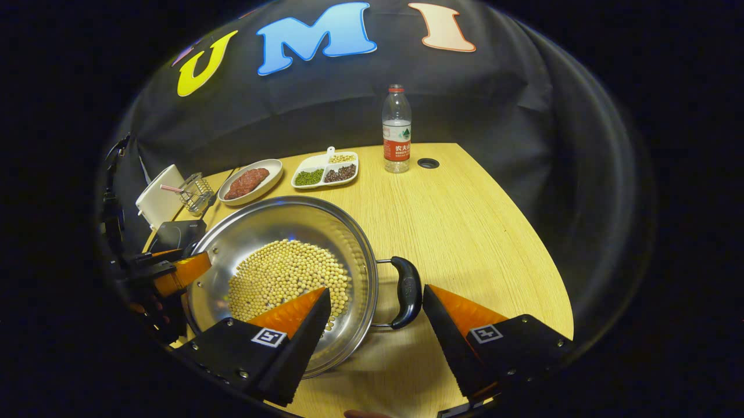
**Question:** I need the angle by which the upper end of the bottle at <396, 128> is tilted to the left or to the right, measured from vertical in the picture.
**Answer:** Left by 1°.

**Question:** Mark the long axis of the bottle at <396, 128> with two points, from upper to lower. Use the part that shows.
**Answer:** <395, 84> and <396, 172>

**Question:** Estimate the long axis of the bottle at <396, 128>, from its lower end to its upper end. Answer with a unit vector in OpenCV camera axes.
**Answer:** (-0.04, -0.84, -0.54)

